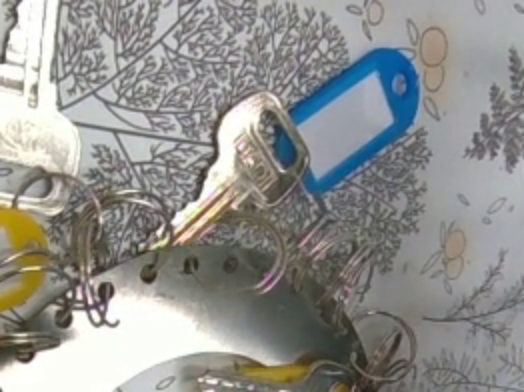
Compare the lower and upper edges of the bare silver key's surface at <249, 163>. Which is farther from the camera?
lower
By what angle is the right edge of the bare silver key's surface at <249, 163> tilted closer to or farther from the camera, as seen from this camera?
37 deg farther
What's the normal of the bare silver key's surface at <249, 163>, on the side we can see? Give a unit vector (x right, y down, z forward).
[0.60, 0.15, -0.78]
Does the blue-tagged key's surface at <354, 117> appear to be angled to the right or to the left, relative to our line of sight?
right
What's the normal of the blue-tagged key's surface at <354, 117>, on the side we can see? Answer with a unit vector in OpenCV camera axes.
[0.56, 0.13, -0.82]
